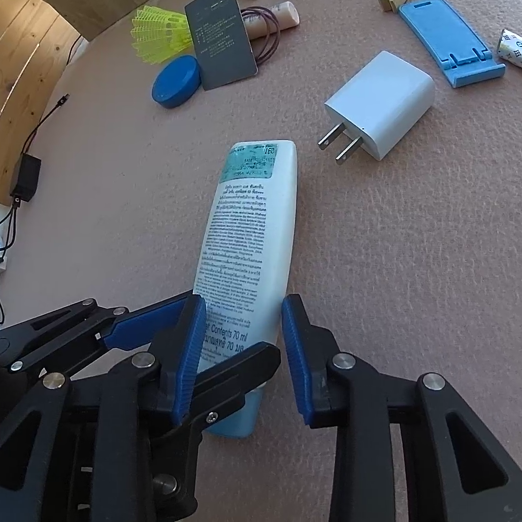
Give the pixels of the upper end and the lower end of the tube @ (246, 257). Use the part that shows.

(263, 136) and (229, 377)

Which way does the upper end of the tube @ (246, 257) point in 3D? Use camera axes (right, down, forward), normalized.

[0.13, -0.99, 0.09]

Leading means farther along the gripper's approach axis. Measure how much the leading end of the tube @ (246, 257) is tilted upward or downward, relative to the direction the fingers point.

64 degrees up

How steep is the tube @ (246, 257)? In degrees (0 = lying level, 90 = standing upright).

1 degree

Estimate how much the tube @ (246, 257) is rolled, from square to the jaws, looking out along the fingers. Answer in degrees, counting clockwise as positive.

9

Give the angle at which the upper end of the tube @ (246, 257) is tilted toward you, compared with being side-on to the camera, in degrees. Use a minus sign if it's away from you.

-6

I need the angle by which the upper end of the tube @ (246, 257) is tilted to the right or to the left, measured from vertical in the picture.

8 degrees right

